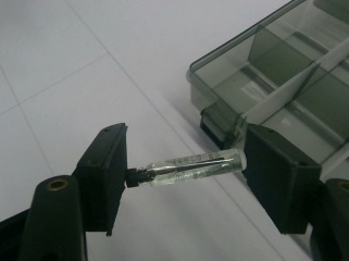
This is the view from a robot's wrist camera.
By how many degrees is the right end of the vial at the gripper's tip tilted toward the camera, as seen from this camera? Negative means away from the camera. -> -7
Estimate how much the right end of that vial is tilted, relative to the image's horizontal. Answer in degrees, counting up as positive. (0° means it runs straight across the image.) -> 11
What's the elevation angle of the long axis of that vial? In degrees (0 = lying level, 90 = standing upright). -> 4°
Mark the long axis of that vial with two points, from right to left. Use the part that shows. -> (245, 158) and (127, 180)
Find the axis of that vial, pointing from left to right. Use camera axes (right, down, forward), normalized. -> (0.98, -0.17, 0.11)
